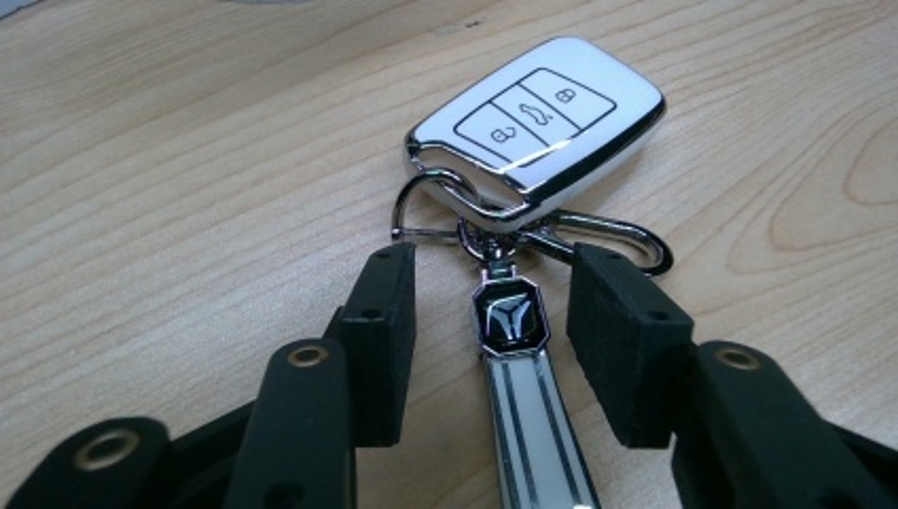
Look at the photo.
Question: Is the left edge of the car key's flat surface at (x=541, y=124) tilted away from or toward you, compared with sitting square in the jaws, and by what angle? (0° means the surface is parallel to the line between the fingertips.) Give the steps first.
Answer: Normal (right, down, forward): (0.07, -0.42, -0.90)
Line between the fingertips: (1.00, 0.00, 0.00)
Result: 4° toward

